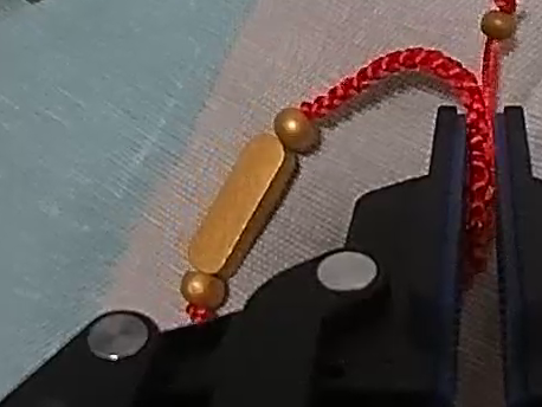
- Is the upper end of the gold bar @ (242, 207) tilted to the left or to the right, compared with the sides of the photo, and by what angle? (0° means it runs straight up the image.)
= 31° to the right.
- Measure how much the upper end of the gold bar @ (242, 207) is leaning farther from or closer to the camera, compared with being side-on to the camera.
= 6° closer to the camera.
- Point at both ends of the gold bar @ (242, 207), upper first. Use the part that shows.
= (282, 140) and (202, 274)
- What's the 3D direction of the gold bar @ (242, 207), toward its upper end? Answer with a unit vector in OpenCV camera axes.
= [0.52, -0.85, -0.07]
